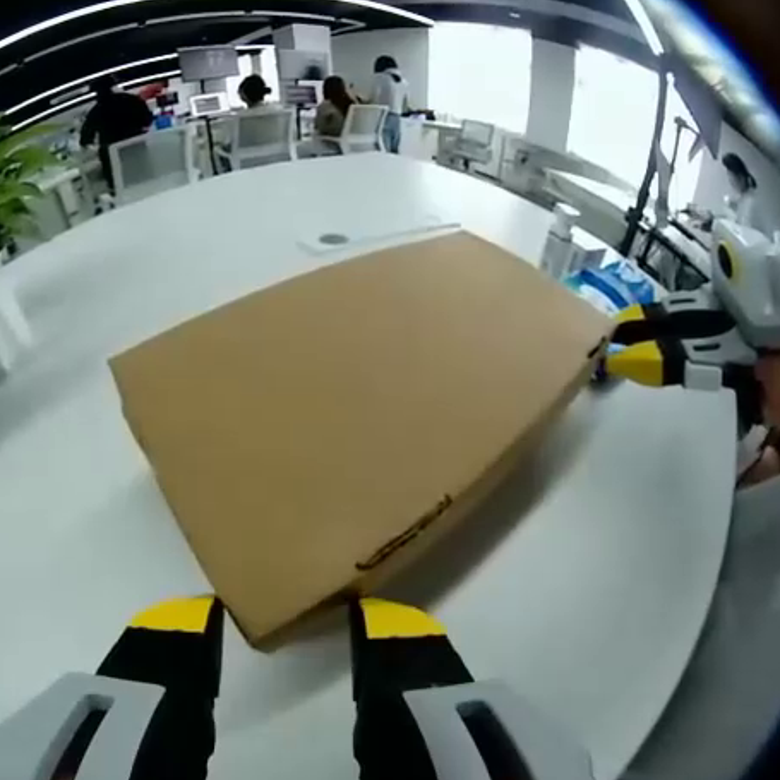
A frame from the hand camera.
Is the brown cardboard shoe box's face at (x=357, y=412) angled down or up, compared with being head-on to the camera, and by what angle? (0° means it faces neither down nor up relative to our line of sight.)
Up by 40°.
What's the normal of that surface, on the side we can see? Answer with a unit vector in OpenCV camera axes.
(0.14, -0.68, -0.72)
